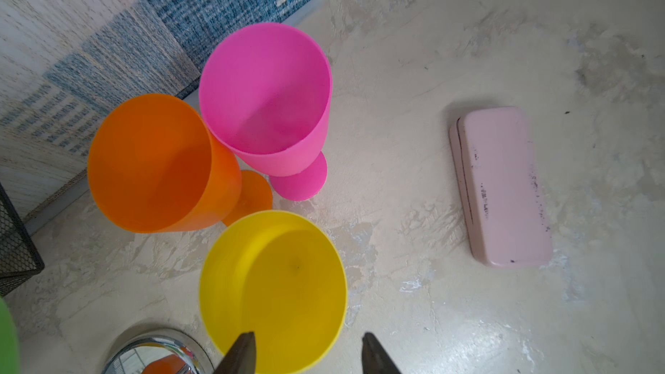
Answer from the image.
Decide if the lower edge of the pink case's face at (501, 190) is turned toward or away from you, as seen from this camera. Toward me.
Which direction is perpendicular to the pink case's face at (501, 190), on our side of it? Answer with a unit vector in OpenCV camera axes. x=0.06, y=-0.21, z=-0.98
